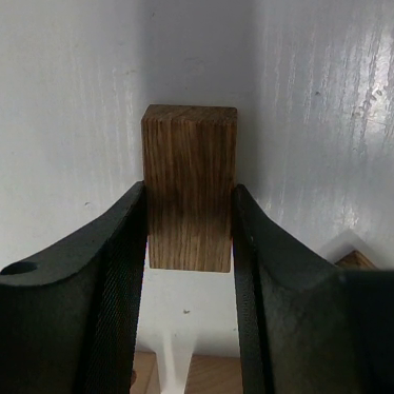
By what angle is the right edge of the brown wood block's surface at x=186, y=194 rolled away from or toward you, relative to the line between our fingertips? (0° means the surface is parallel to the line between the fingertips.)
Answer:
toward by 4°
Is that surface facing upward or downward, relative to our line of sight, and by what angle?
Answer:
down by 29°
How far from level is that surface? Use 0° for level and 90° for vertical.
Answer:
4°
